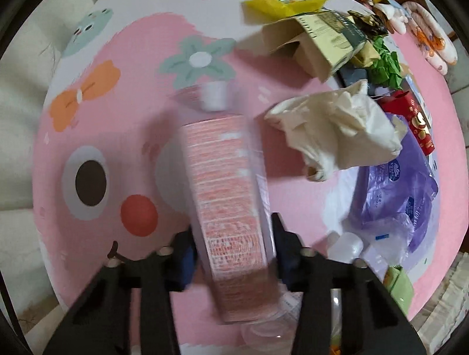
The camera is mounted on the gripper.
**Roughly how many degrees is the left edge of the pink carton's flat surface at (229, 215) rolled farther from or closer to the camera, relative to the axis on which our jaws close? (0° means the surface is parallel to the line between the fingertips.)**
0 degrees

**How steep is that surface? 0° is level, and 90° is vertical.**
5 degrees

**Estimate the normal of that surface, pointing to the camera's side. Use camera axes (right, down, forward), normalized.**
[0.02, -0.05, -1.00]

